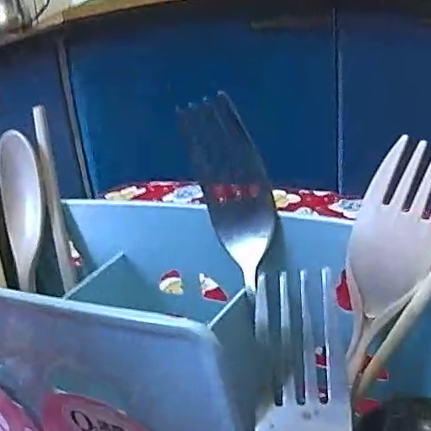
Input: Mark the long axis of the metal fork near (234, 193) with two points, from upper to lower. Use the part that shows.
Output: (207, 96) and (262, 291)
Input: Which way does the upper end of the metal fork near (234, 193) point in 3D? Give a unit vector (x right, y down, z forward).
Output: [-0.28, -0.95, -0.10]
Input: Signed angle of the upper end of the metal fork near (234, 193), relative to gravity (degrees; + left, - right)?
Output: 9
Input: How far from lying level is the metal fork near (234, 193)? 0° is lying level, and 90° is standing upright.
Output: 72°
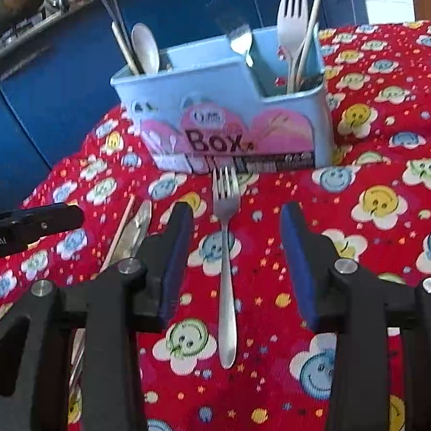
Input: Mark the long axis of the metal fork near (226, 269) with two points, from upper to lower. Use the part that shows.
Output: (225, 167) and (227, 368)
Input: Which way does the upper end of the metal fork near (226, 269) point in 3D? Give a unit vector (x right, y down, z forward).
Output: [0.02, -0.76, 0.65]
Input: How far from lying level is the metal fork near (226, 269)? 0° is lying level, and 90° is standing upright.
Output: 0°
